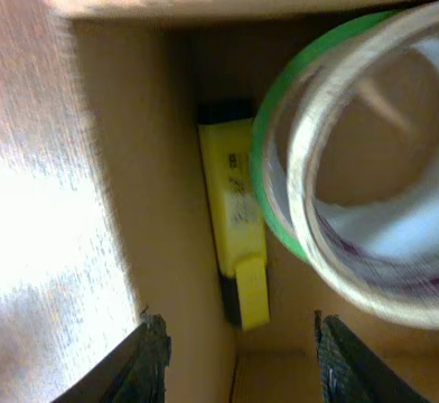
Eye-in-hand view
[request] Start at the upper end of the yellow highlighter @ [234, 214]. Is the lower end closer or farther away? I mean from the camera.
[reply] Farther away
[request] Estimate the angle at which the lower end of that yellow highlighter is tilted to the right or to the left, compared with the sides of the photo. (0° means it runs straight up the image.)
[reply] 7 deg right
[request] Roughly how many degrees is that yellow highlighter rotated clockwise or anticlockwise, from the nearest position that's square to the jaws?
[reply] 6 deg anticlockwise
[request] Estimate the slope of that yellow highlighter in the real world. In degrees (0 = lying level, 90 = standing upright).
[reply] 1 deg
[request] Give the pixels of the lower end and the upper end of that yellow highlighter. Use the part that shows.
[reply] [249, 329] and [220, 101]
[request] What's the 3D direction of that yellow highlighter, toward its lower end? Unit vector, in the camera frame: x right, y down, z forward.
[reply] (0.13, 0.92, 0.38)
